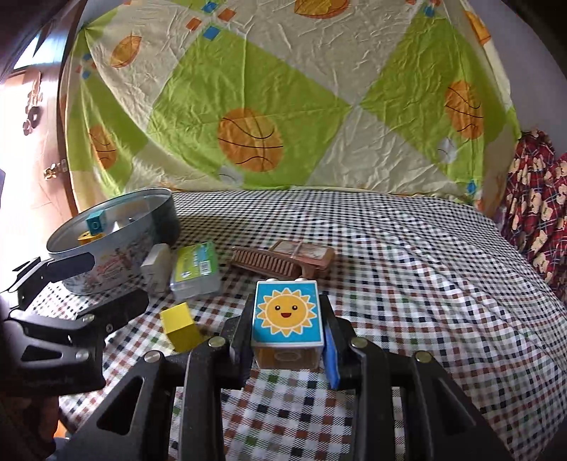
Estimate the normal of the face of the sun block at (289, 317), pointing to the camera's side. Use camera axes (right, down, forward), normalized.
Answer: [-0.03, -0.82, -0.57]
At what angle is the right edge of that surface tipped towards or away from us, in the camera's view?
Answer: 1° towards
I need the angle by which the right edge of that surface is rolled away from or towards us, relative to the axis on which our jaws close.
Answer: 1° towards
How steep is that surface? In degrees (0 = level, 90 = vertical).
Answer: 9°
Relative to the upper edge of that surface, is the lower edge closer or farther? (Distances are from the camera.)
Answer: Closer
